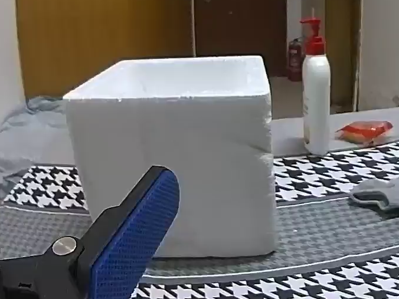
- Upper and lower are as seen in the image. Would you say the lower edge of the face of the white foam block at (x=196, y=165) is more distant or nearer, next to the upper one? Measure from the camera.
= more distant
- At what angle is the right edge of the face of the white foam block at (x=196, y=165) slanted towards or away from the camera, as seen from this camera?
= towards by 7 deg
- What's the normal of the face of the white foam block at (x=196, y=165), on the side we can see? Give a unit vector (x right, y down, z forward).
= x=-0.10, y=0.41, z=-0.90
